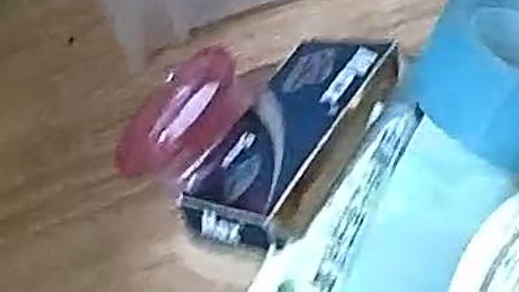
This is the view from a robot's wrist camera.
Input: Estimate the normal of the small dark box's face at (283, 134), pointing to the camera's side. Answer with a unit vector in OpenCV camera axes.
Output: [-0.46, -0.66, -0.59]
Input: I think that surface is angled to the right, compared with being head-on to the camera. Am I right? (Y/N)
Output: N
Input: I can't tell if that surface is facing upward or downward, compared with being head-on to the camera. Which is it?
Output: up
